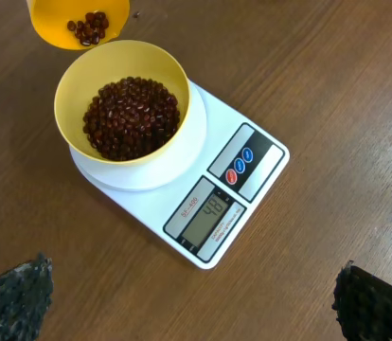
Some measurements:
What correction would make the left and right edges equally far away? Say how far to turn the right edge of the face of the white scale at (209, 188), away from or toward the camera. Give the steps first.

Normal (right, down, forward): [0.06, -0.22, -0.97]
Result: turn it toward the camera by 6°

